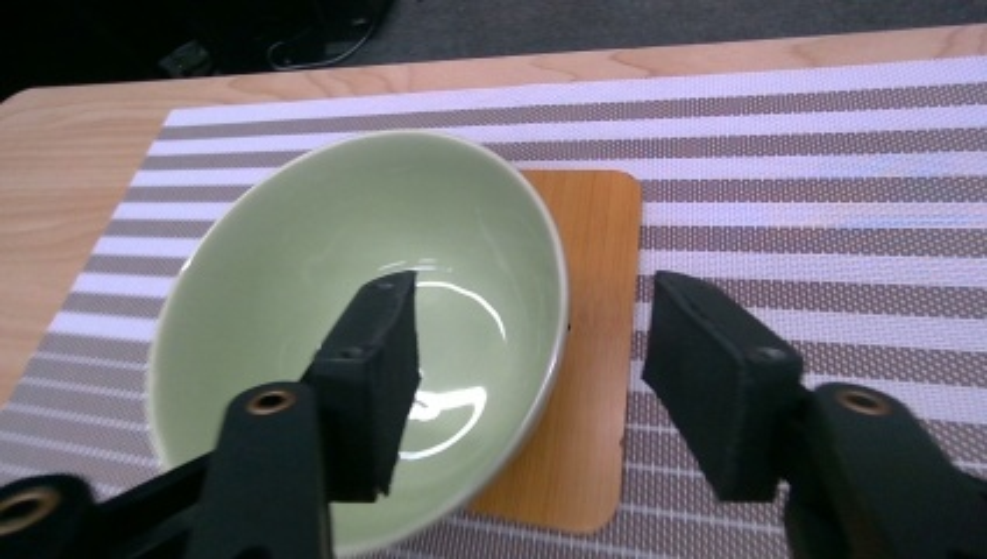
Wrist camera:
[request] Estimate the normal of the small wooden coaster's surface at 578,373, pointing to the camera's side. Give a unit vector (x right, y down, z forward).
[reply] x=-0.23, y=-0.44, z=-0.87
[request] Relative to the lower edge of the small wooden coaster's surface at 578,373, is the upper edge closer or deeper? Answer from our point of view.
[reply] Deeper.
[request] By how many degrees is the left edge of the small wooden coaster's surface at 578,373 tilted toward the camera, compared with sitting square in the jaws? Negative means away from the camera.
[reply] -14
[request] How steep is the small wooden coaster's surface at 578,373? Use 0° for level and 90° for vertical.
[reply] 0 degrees.
